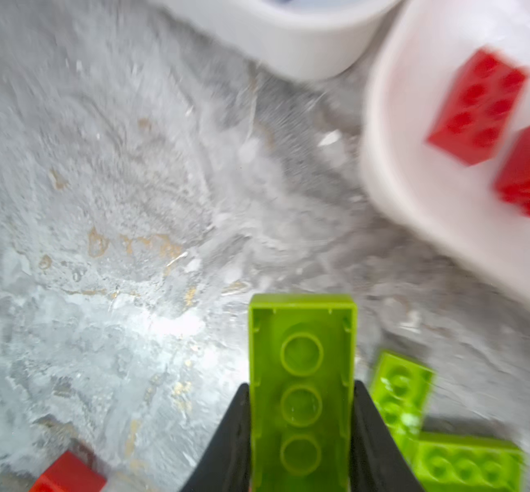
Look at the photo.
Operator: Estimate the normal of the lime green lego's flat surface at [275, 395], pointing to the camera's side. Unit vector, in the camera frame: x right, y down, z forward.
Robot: (-0.07, 0.05, -1.00)
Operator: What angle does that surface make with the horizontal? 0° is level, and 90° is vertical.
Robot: 3°
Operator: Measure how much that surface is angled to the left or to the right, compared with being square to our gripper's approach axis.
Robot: right by 4°
